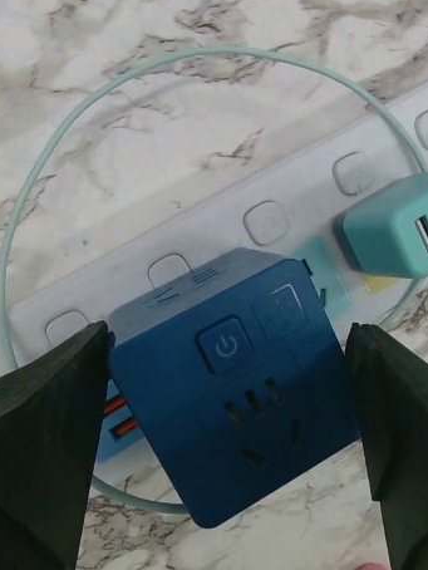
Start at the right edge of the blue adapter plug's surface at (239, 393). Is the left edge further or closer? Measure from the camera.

closer

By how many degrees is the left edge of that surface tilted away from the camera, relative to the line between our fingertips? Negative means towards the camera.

-15

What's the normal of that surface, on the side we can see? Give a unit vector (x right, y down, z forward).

(0.17, 0.05, -0.98)

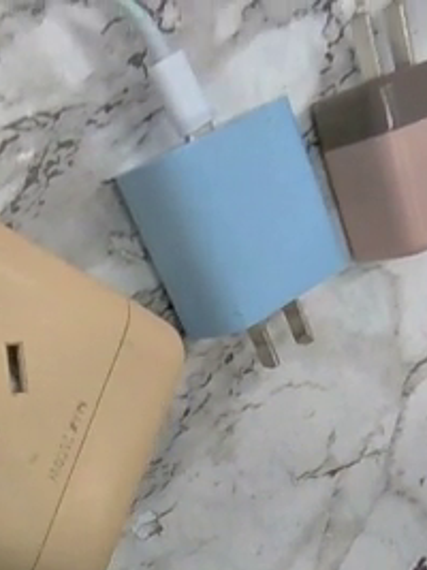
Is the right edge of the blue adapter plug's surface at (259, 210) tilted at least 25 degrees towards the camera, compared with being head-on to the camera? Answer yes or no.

no

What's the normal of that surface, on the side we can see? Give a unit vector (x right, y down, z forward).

(0.54, -0.11, -0.84)

